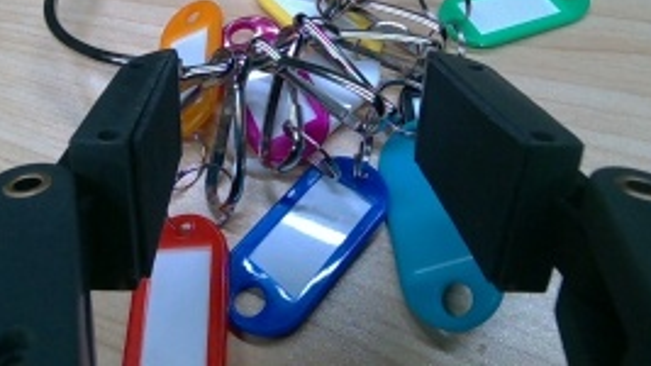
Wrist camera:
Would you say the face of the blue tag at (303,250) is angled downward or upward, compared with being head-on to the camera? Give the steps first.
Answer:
Normal (right, down, forward): [-0.02, -0.46, -0.89]
Result: Upward
